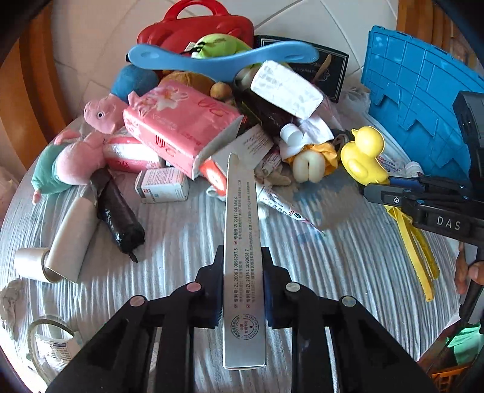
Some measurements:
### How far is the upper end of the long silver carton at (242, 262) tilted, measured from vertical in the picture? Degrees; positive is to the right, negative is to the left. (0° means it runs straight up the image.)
-1

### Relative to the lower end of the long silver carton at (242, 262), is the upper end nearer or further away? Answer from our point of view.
further away

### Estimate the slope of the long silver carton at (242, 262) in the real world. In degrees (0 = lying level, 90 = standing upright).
1 deg

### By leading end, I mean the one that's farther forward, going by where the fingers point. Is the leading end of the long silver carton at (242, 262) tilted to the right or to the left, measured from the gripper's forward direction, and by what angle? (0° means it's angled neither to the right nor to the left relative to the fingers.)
1 deg to the left

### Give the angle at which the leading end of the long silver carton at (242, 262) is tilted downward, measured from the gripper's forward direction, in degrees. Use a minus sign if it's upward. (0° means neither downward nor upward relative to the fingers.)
-36

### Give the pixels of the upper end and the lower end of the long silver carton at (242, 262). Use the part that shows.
(240, 153) and (244, 369)

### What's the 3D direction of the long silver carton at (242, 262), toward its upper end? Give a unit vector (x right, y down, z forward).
(-0.02, -0.76, 0.65)

